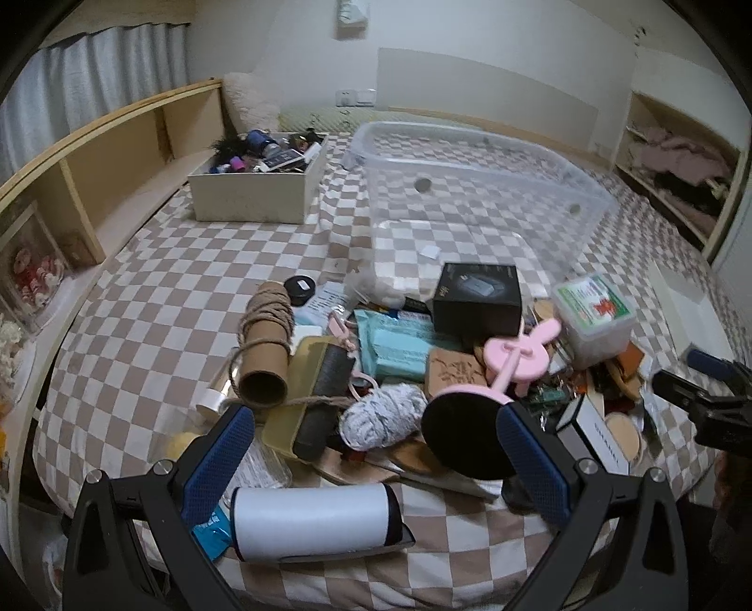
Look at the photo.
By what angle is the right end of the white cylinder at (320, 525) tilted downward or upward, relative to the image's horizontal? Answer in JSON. {"direction": "up", "degrees": 4}
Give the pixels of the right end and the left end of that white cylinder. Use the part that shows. (410, 513) and (229, 525)
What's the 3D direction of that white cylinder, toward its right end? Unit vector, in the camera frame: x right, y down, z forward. x=0.97, y=0.00, z=0.24
